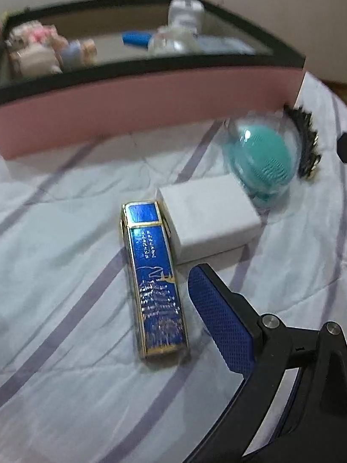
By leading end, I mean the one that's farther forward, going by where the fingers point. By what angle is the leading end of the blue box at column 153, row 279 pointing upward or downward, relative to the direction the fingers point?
37° upward
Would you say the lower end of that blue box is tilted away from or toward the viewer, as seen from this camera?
toward the viewer
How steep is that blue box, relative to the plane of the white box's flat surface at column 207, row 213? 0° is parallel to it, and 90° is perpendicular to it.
2°
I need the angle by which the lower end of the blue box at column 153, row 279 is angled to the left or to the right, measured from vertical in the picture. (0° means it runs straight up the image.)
9° to the right
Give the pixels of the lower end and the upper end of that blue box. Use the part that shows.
column 164, row 357 and column 138, row 200
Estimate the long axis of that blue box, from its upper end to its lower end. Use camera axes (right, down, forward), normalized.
[0.23, 0.87, -0.43]
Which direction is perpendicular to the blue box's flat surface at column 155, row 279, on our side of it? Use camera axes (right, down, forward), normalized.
[0.16, -0.46, -0.87]
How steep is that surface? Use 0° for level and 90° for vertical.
1°
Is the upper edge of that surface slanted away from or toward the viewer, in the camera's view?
away from the viewer
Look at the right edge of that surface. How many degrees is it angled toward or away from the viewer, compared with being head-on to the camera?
7° away from the viewer
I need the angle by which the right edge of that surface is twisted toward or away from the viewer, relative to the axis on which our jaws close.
9° toward the viewer
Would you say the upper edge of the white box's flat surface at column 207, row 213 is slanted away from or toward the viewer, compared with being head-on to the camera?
away from the viewer
